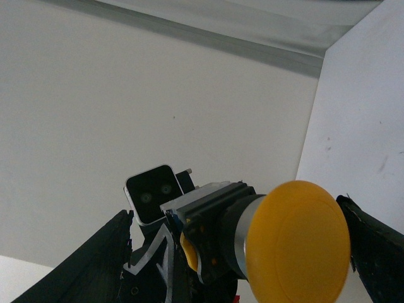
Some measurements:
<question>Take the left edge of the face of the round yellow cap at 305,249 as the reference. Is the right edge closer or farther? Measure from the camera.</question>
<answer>Farther</answer>
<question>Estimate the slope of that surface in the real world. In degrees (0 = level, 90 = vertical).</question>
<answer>77 degrees</answer>
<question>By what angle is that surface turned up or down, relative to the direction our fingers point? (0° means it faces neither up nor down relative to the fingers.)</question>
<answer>37 degrees up</answer>
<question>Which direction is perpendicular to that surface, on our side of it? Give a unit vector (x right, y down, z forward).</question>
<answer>[0.28, -0.13, -0.95]</answer>
